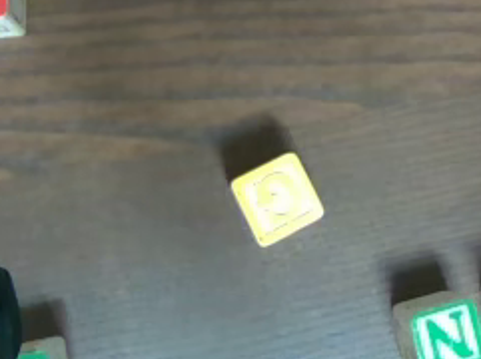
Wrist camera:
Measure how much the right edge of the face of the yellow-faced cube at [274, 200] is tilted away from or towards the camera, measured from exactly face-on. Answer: 5° away from the camera
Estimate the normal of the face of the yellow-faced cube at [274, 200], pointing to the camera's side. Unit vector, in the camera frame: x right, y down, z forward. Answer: (0.04, -0.03, -1.00)
